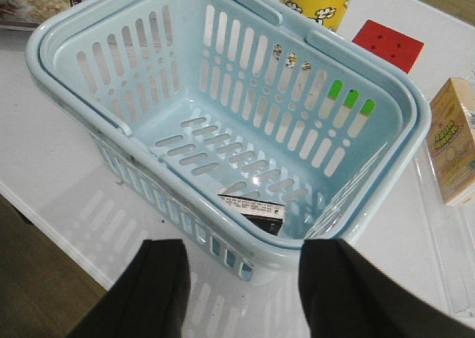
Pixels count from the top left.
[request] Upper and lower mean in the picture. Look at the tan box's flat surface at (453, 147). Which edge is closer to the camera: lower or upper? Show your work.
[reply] Normal (right, down, forward): [-0.99, -0.11, -0.08]
Result: The lower edge
